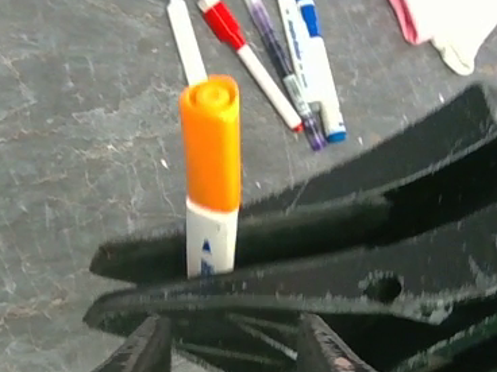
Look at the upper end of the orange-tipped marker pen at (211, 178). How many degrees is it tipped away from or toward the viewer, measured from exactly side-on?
48 degrees toward
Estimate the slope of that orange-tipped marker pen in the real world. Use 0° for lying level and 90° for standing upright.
50 degrees
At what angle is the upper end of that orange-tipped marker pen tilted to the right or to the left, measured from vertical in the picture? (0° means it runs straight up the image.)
0 degrees
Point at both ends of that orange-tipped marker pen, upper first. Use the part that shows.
(212, 75) and (210, 277)
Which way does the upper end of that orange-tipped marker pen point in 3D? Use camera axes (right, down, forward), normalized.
(0.05, -0.68, -0.73)
